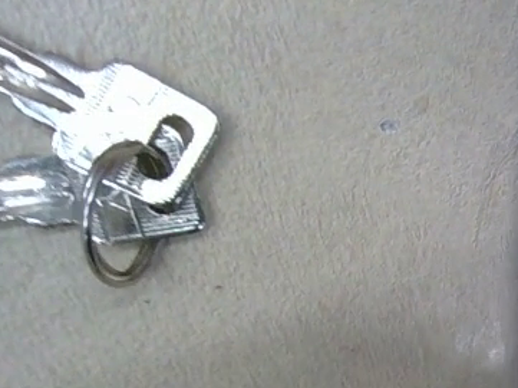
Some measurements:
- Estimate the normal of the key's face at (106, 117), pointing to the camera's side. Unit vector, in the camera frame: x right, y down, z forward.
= [-0.01, 0.02, -1.00]
